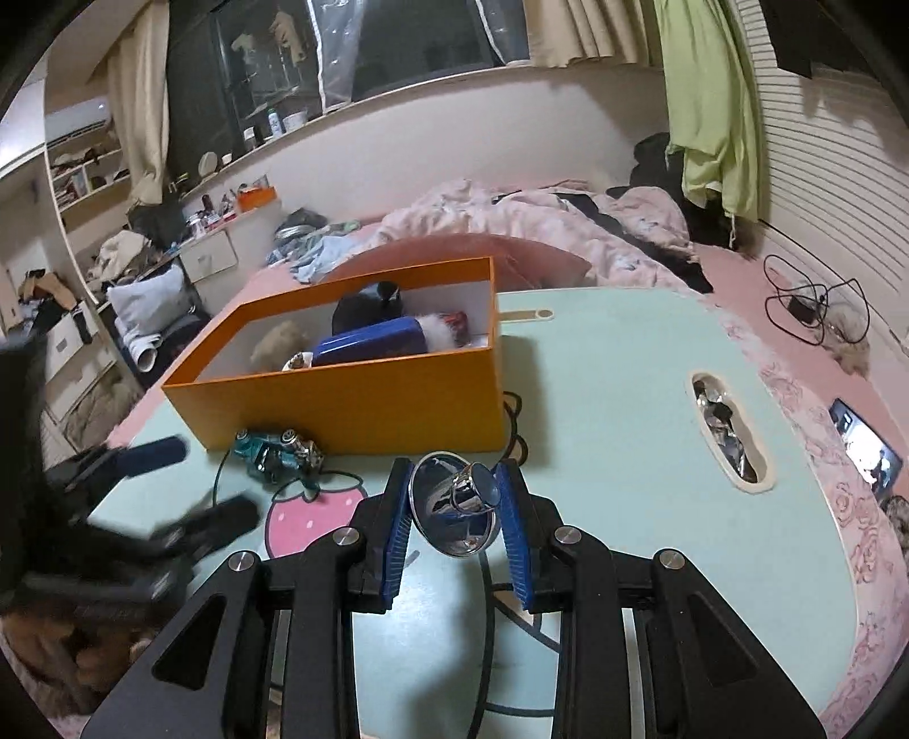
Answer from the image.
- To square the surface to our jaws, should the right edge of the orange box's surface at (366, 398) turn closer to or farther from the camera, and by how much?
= turn it 5 degrees farther from the camera
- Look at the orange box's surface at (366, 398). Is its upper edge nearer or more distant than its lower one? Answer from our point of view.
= nearer
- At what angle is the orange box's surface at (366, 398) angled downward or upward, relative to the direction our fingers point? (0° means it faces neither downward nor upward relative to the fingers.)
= 26 degrees downward
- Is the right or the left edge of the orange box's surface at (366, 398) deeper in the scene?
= the left edge
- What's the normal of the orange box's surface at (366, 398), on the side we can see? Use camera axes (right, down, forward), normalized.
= [-0.07, 0.63, -0.78]
